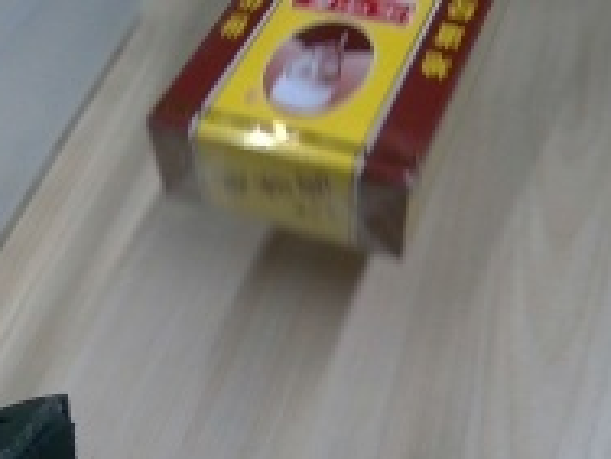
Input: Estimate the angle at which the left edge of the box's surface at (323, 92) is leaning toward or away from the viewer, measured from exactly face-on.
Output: away by 4°
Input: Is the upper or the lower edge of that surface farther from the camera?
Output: upper
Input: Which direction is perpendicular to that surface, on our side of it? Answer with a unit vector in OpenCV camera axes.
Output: [-0.07, -0.62, -0.78]
